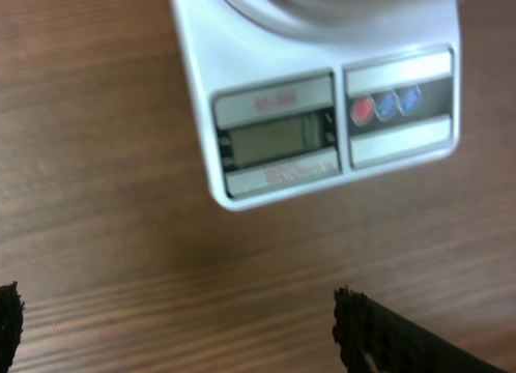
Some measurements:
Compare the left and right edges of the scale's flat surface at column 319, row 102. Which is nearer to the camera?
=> left
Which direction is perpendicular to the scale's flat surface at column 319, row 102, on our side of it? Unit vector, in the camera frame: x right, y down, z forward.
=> x=0.38, y=0.20, z=-0.90
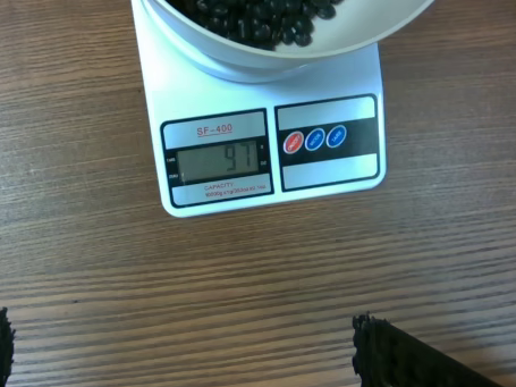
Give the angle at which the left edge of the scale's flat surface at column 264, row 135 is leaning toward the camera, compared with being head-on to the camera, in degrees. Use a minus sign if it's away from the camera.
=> 15
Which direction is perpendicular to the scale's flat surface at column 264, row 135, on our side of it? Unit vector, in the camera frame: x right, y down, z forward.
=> x=0.24, y=0.12, z=-0.96
